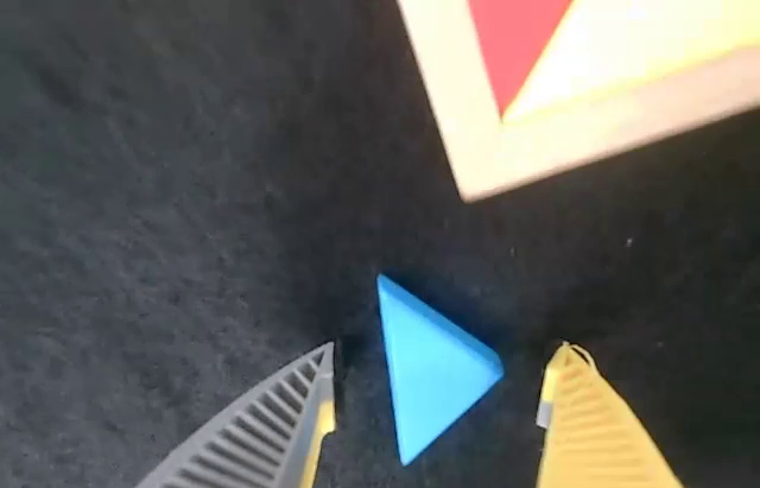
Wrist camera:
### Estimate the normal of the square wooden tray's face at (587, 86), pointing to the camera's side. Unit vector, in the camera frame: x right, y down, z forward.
(0.04, 0.44, -0.90)

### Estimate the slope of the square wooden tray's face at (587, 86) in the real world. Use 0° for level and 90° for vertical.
2°.

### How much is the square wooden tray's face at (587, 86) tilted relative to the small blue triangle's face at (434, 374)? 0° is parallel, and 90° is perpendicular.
5°.

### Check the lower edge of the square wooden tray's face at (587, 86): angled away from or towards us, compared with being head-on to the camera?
Away from us.

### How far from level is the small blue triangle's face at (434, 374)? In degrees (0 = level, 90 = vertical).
3°.

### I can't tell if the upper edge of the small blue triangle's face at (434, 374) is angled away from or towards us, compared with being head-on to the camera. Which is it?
Towards us.

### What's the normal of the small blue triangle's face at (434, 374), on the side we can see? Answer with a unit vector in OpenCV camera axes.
(0.02, 0.35, -0.93)

